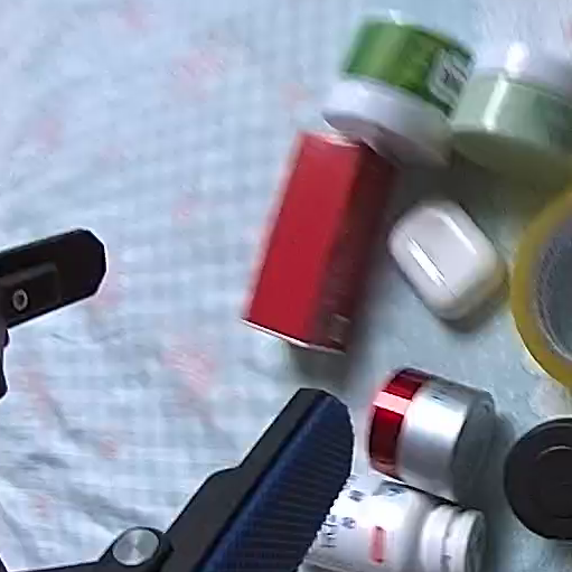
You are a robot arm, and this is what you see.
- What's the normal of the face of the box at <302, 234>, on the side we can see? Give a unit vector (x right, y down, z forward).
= x=-0.52, y=-0.17, z=-0.84
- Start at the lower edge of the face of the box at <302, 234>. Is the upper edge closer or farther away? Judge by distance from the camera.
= Farther away.
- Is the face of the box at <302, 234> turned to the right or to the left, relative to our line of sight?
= To the left.
